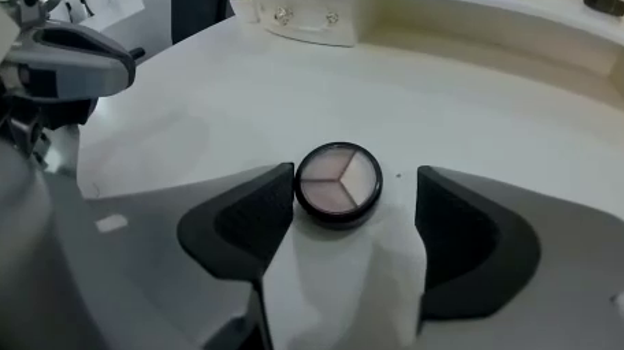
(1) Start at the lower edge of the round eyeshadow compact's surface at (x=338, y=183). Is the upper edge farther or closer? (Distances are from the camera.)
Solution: Farther.
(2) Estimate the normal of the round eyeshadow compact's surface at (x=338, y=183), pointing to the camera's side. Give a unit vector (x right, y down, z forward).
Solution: x=-0.16, y=-0.43, z=-0.89
